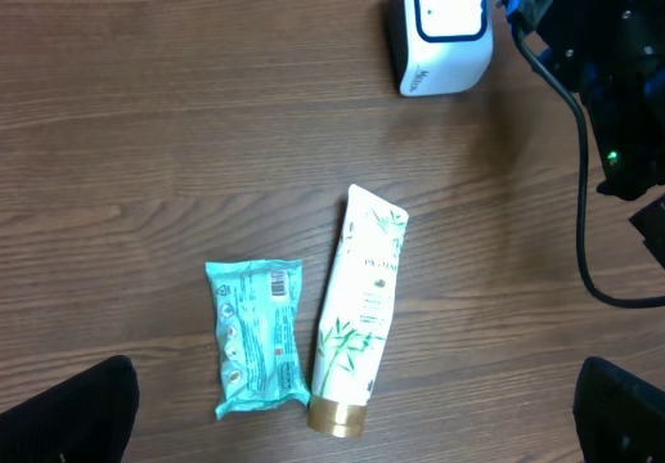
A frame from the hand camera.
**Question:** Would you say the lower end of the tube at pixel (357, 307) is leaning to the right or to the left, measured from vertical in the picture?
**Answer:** Left

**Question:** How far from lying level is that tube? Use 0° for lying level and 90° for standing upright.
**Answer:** 2 deg

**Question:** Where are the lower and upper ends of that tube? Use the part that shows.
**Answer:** (333, 435) and (378, 189)

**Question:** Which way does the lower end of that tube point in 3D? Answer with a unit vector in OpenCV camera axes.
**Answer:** x=-0.19, y=0.95, z=-0.24

